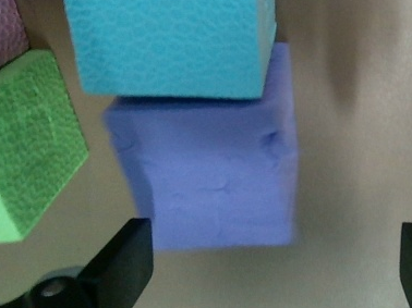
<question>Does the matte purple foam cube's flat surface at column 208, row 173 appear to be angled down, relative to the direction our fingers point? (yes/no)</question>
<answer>yes</answer>
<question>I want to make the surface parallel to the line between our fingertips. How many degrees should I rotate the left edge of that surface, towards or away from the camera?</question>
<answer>0°</answer>
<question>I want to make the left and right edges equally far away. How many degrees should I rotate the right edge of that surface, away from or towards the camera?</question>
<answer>turn it 14° away from the camera</answer>
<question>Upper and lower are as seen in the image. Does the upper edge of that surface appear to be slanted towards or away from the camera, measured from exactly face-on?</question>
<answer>towards the camera</answer>
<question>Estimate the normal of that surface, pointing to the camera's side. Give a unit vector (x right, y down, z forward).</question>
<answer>(-0.20, 0.55, -0.81)</answer>
